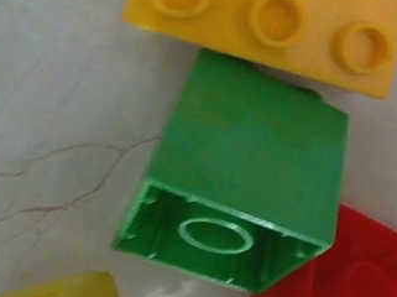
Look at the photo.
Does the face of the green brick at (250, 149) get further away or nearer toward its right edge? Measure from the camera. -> Further away
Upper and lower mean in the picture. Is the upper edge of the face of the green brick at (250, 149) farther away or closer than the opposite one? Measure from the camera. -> Farther away
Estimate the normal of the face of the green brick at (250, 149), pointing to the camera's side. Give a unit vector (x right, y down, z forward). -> x=0.27, y=-0.44, z=-0.86
